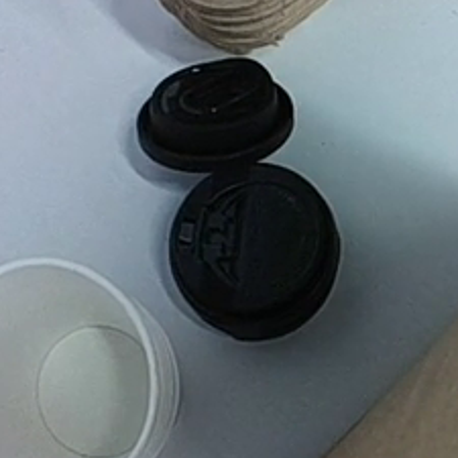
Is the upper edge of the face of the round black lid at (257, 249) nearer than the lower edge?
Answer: no
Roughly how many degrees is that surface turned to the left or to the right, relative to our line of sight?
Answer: left by 7°
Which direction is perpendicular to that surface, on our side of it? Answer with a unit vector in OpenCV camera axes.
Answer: [-0.15, -0.30, -0.94]
